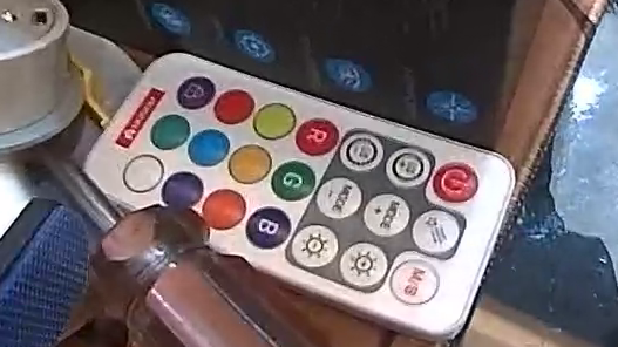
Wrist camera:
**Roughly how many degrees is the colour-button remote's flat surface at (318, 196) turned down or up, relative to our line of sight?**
26° up

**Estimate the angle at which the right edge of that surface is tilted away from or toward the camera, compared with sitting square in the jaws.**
3° toward the camera

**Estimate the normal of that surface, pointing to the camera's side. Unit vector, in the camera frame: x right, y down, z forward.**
x=-0.13, y=-0.46, z=-0.88

